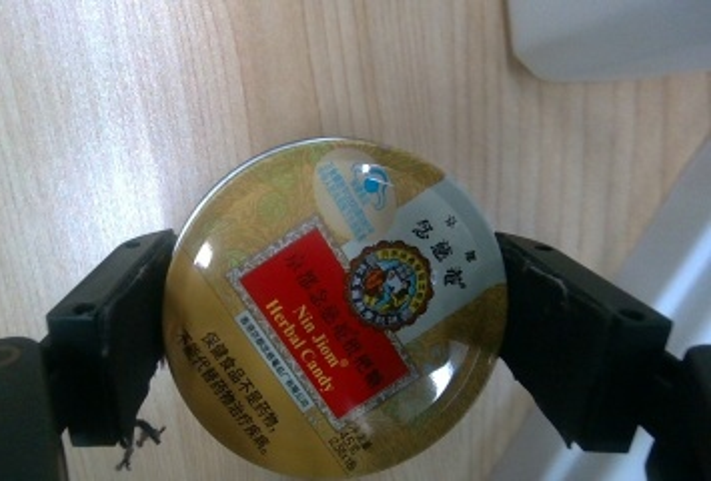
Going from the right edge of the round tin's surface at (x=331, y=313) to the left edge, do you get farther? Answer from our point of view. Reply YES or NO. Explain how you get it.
Normal (right, down, forward): (0.20, 0.12, -0.97)
Result: NO
